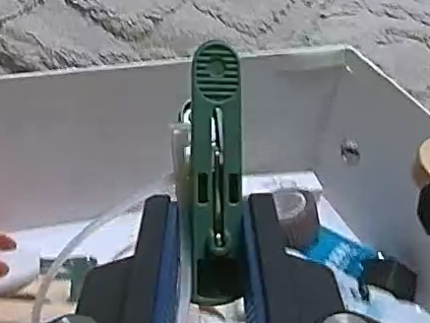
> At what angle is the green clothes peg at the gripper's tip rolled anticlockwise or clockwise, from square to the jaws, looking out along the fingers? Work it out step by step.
Ends: upper (216, 41); lower (213, 305)
Axis, lower to upper (right, down, forward): x=0.01, y=-0.98, z=0.21
Fingers: x=-0.03, y=-0.42, z=0.91
Result: 1° clockwise
